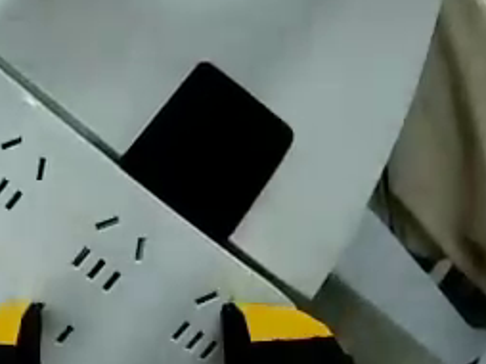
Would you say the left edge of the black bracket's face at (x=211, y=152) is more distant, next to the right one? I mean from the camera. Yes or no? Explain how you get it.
Normal (right, down, forward): [0.34, -0.12, -0.93]
Result: No.

